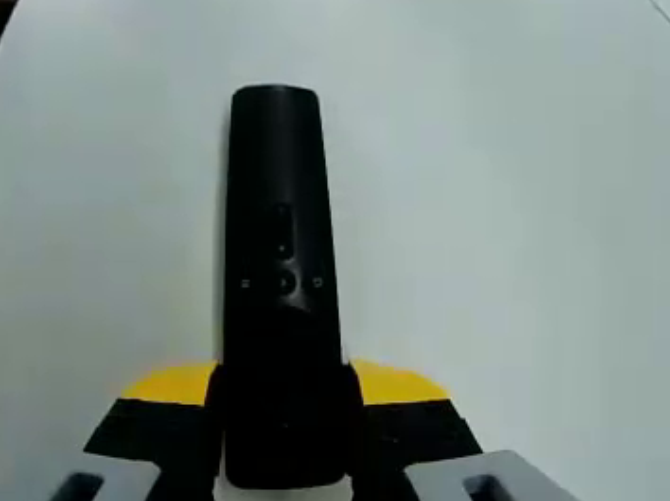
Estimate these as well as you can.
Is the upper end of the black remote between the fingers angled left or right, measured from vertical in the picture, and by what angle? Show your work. Ends: upper [276, 86]; lower [280, 488]
Result: 1 degree left
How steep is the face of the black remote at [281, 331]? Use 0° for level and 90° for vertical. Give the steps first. Normal (right, down, forward): [0.09, -0.31, -0.95]
Up: [0.05, -0.32, -0.95]
Result: 2 degrees
